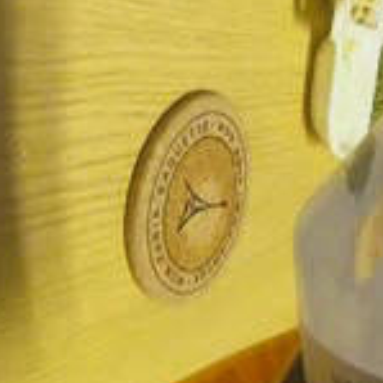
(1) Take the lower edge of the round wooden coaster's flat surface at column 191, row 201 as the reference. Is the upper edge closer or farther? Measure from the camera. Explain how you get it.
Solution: Normal (right, down, forward): [0.83, 0.14, -0.54]
Result: closer
